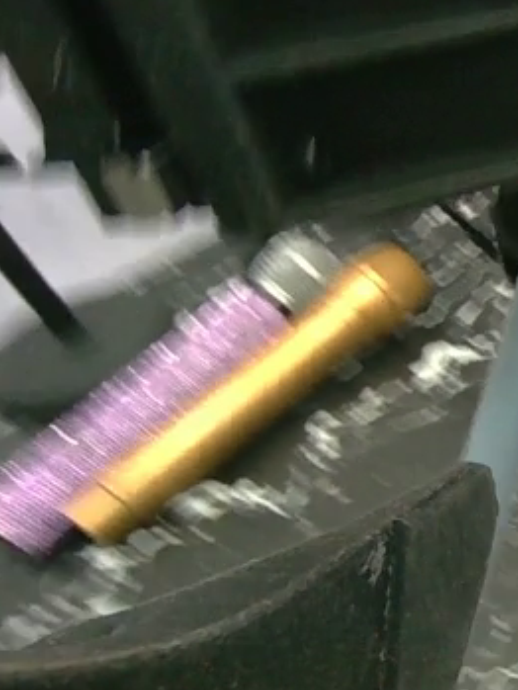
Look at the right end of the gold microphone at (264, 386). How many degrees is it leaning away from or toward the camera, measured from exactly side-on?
Away by 13°.
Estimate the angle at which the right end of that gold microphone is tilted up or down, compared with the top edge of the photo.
Up by 38°.
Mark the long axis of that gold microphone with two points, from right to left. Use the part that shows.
(418, 263) and (81, 531)
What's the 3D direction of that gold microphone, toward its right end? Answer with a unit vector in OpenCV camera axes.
(0.73, -0.64, 0.24)
